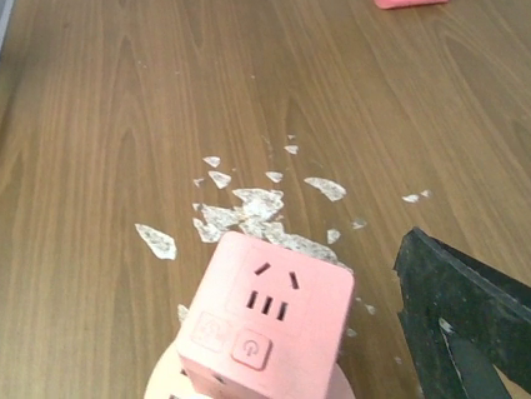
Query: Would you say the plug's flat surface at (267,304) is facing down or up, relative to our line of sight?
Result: Up.
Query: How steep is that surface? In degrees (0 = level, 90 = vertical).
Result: 1 deg.
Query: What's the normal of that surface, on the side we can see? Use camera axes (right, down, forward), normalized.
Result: (-0.02, -0.55, -0.84)
